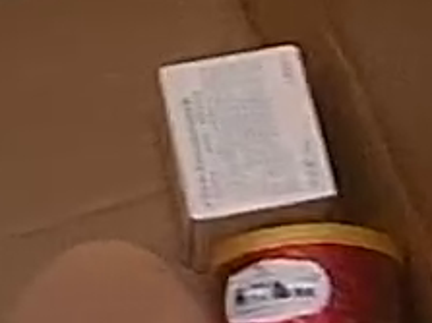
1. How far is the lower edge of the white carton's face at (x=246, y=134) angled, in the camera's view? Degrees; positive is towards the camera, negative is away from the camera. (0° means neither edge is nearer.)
24
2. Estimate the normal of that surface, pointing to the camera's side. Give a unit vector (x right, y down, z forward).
(0.01, -0.38, -0.92)
